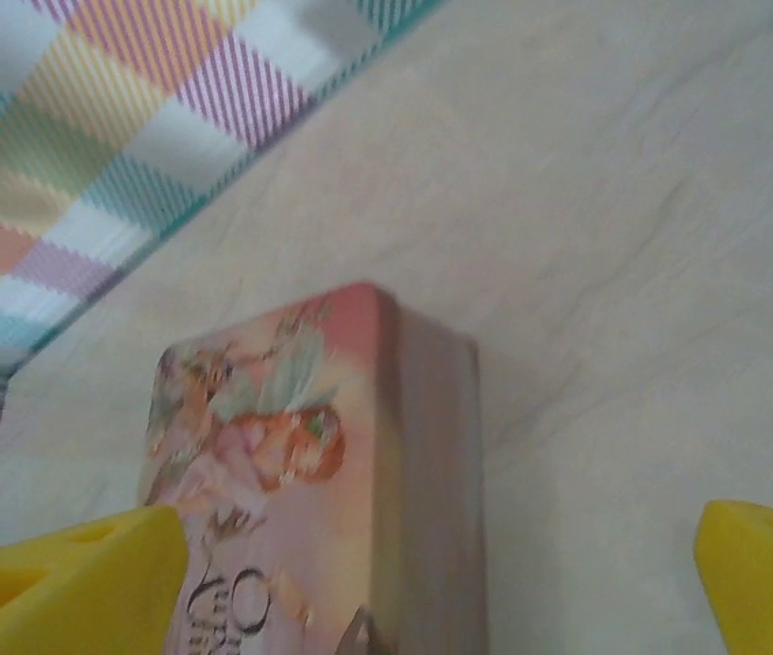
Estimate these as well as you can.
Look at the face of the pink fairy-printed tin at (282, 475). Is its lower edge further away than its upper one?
Nope.
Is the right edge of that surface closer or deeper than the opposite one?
Closer.
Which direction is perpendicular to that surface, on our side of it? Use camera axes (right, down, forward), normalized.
(-0.64, -0.28, -0.71)
